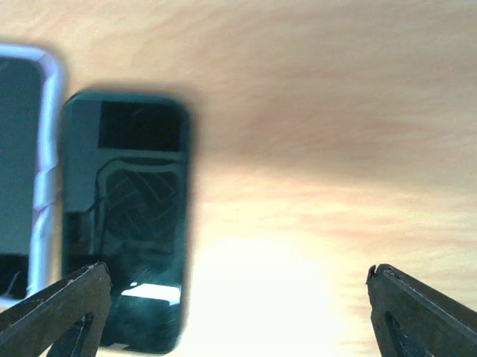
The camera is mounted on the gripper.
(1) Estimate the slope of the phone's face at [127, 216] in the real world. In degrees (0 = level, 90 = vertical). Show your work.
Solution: Normal (right, down, forward): [-0.07, 0.08, -0.99]
Up: [-0.08, 0.08, -0.99]
Result: 1°.
